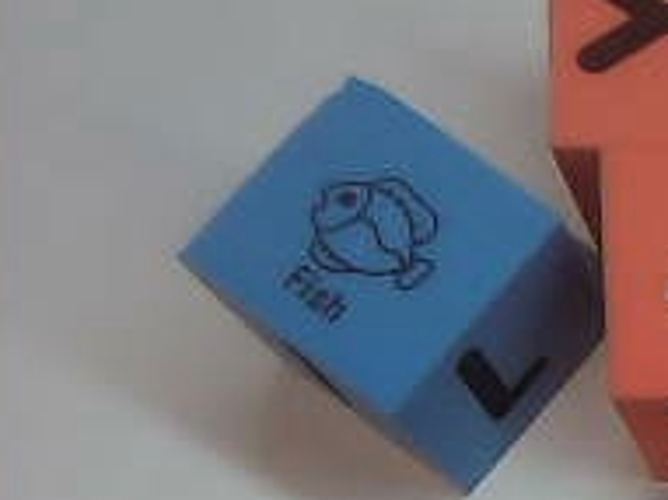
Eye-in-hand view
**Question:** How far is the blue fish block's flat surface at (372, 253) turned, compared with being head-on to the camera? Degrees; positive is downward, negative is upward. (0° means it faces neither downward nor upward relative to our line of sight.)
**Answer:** -26

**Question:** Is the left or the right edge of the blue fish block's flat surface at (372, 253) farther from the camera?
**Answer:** The left edge.

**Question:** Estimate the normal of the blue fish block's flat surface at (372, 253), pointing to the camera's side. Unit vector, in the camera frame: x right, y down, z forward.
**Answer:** (-0.31, -0.42, -0.85)

